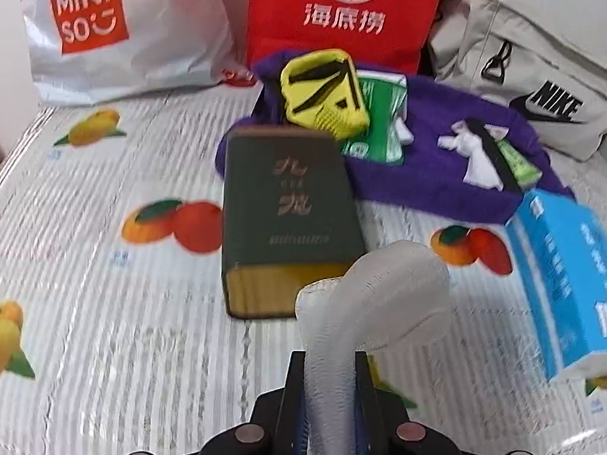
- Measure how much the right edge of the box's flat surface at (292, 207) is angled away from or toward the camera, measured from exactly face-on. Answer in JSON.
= {"direction": "away", "degrees": 7}
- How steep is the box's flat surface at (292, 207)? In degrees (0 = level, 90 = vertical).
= 2 degrees
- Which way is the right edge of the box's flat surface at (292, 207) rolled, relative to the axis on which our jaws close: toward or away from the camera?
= Away
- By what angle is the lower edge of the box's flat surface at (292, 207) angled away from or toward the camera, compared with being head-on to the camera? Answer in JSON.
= {"direction": "toward", "degrees": 43}
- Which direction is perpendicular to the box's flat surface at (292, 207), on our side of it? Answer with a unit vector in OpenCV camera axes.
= x=0.11, y=-0.64, z=-0.76
